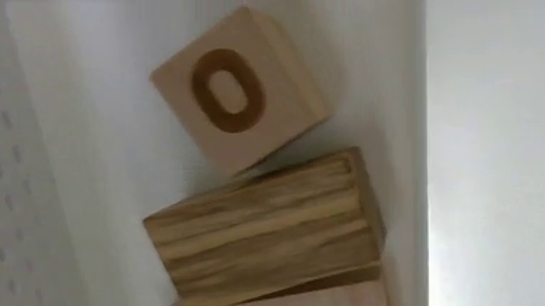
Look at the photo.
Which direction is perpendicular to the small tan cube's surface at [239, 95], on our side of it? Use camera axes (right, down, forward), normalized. x=-0.23, y=0.11, z=-0.97
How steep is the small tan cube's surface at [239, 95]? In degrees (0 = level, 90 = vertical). 7°
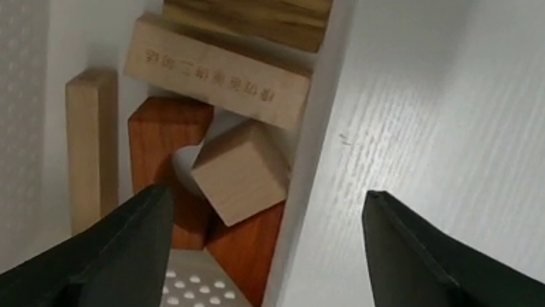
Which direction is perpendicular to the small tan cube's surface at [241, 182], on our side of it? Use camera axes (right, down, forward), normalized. x=-0.17, y=0.35, z=-0.92
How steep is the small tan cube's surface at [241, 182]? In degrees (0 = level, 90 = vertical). 2°
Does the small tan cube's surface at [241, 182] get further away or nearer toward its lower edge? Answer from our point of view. Further away
